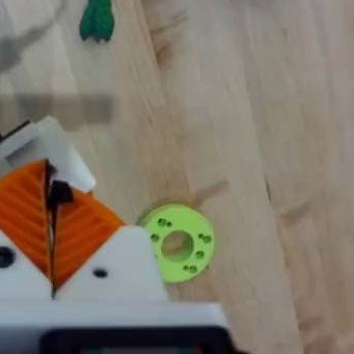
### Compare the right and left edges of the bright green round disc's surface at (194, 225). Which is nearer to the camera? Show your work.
Normal (right, down, forward): x=0.40, y=0.18, z=-0.90
Result: the left edge

